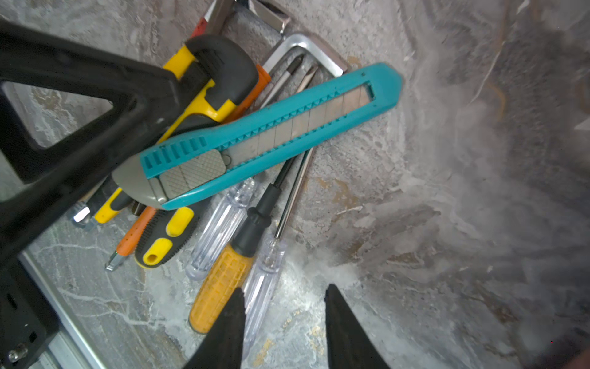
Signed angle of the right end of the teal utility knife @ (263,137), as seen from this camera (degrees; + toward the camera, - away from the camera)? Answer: 0
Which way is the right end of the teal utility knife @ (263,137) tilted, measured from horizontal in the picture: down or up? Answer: Up.
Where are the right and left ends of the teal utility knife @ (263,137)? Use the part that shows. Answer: (401,76) and (124,198)
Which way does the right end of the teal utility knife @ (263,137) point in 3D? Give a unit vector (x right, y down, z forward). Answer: [0.92, -0.38, 0.06]
